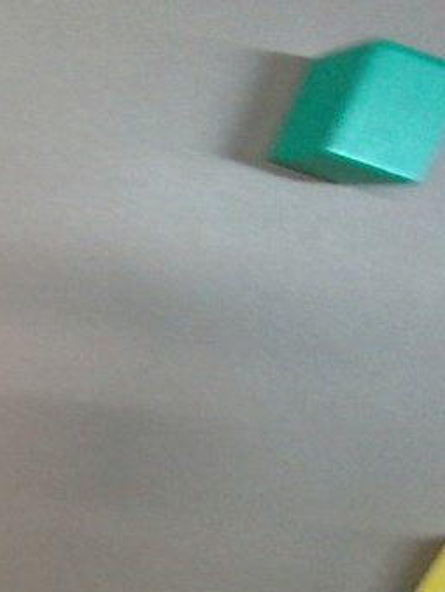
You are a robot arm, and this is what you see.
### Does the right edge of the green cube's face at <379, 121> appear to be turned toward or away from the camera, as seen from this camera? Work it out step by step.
Normal (right, down, forward): (0.42, 0.19, -0.89)
Result: Away

